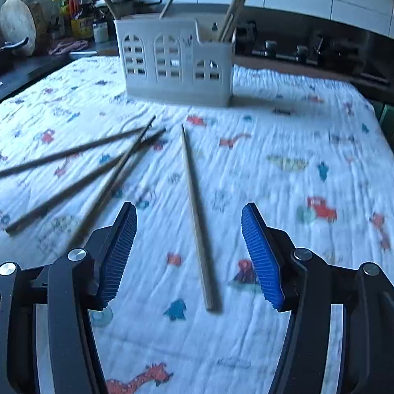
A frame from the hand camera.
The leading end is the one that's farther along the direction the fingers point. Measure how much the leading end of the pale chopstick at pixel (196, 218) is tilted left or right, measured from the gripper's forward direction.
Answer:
Left by 6°.
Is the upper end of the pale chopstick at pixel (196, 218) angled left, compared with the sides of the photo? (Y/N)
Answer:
Y
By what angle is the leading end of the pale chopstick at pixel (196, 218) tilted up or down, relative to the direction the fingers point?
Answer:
Up by 22°.
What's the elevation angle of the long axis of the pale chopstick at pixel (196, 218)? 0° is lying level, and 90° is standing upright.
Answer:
1°.
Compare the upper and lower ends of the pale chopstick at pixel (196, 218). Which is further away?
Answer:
The upper end.
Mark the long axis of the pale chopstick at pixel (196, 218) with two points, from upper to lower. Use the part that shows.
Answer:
(181, 125) and (211, 310)
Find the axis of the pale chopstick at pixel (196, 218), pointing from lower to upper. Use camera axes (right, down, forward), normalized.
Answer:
x=-0.13, y=-0.75, z=0.65
